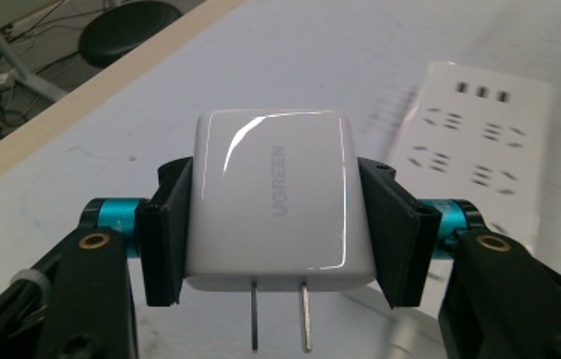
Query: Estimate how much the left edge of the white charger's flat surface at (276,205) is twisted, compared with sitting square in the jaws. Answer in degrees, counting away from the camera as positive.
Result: 3
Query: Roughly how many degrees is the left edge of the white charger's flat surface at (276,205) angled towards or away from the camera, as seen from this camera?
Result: Towards the camera by 3 degrees.
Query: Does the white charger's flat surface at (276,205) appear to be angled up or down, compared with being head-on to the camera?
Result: Up.
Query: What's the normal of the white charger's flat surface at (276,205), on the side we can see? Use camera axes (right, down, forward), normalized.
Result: x=0.05, y=-0.42, z=-0.90
